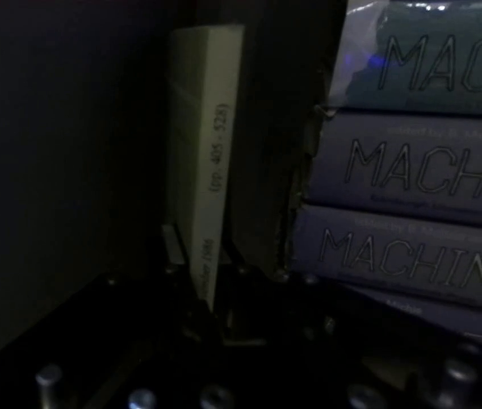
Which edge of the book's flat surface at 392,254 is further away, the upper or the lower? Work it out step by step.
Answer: Normal (right, down, forward): x=-0.14, y=0.40, z=-0.91
Result: Lower.
